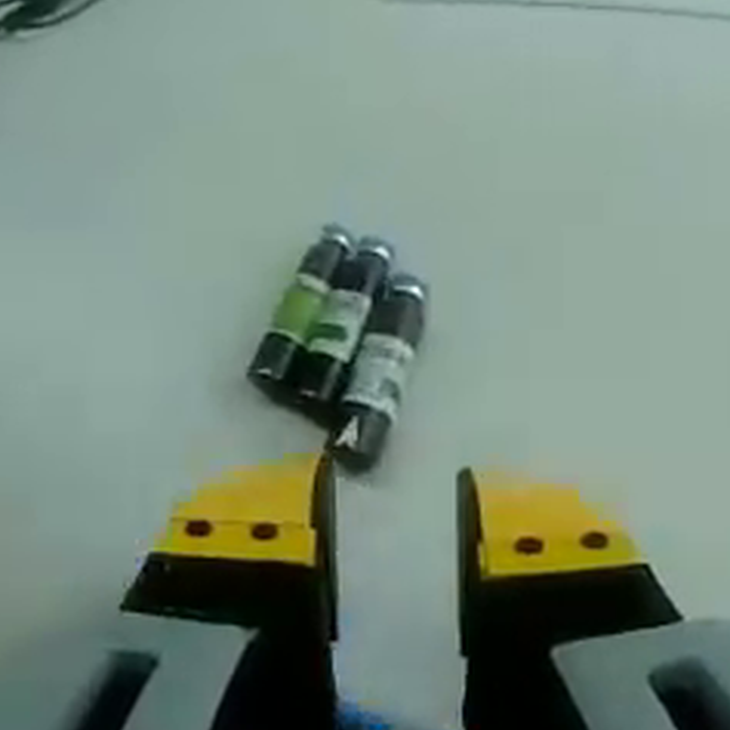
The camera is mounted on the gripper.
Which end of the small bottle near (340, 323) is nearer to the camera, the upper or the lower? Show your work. Ends: upper (378, 239); lower (303, 407)
Axis, lower to upper (right, down, forward): [0.35, -0.87, 0.34]
Result: The lower end.
